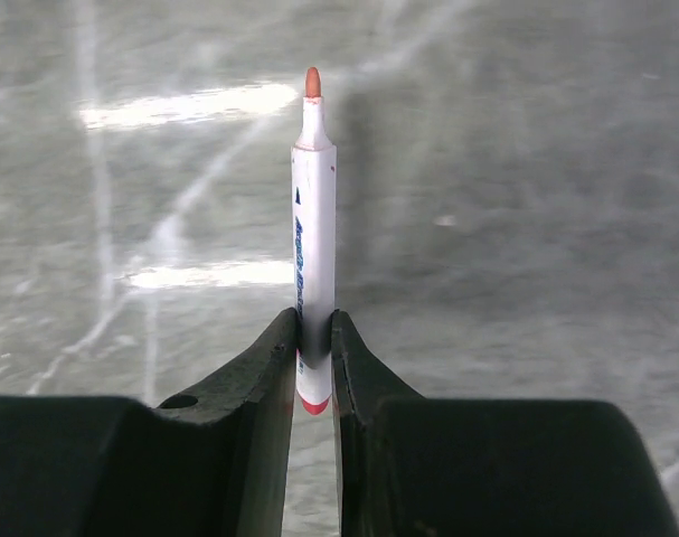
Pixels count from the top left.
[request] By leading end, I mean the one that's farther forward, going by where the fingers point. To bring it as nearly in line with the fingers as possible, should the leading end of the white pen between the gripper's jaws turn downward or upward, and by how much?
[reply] Turn it downward by 61 degrees
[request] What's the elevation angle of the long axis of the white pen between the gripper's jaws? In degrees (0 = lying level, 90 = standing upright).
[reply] 1 degree
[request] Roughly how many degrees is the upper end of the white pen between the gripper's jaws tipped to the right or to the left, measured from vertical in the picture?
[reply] 0 degrees
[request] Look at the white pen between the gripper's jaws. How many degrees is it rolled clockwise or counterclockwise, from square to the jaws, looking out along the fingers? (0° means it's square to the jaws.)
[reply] Clockwise by 1 degree
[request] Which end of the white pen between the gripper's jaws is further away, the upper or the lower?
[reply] The lower end
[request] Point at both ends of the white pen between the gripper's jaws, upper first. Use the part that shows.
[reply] (x=313, y=67) and (x=316, y=414)
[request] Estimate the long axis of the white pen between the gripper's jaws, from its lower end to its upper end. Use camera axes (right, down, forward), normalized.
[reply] [0.01, -0.93, -0.37]
